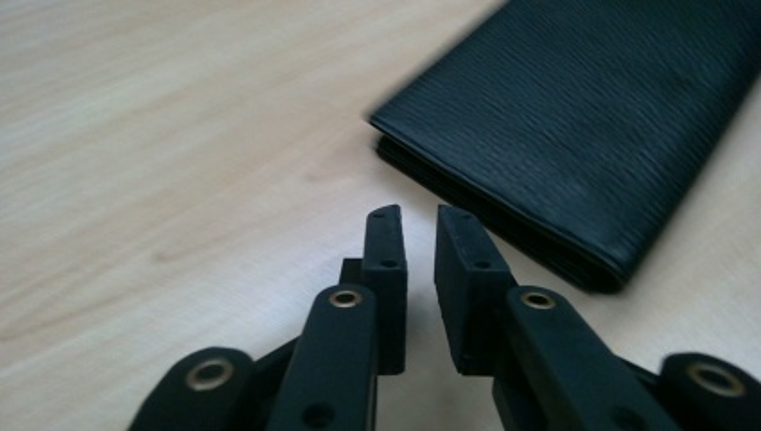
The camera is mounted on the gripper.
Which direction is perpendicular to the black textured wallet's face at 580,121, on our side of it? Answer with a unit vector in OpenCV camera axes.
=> (-0.06, -0.50, -0.86)
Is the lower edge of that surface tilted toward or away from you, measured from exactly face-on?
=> Toward me.
